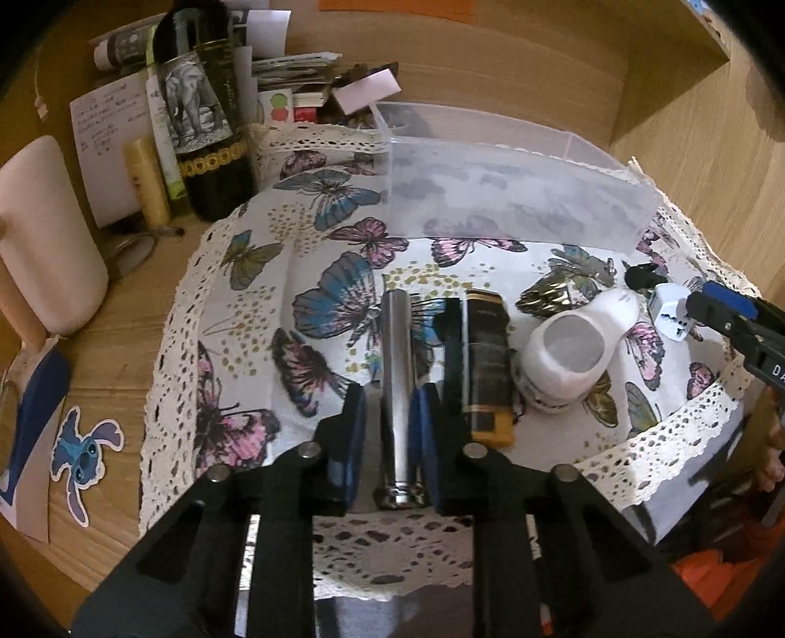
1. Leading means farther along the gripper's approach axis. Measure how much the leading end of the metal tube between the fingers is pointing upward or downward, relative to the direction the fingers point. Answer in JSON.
{"direction": "up", "degrees": 35}
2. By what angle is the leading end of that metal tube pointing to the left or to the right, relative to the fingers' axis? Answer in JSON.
{"direction": "left", "degrees": 1}
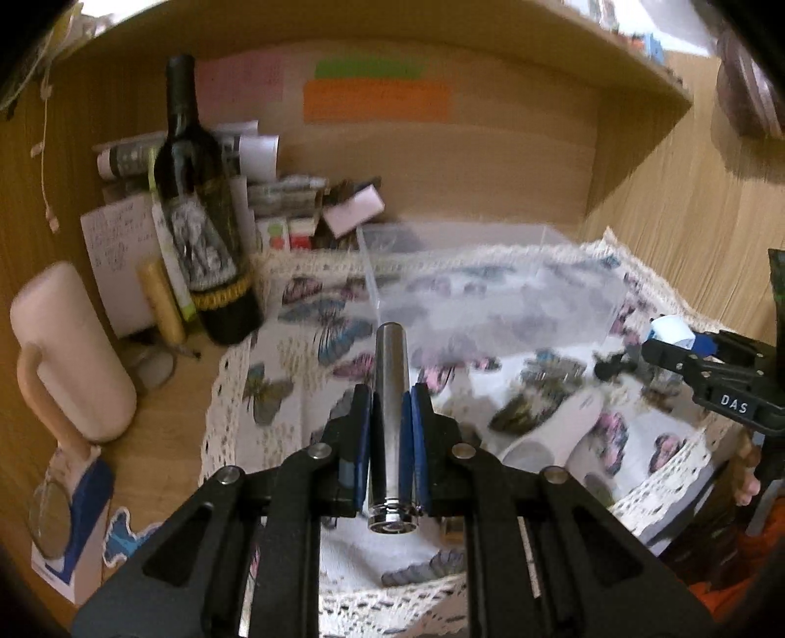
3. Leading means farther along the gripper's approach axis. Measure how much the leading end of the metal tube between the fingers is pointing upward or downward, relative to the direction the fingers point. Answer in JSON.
{"direction": "up", "degrees": 19}
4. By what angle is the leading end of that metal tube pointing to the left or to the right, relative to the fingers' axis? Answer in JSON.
{"direction": "none", "degrees": 0}
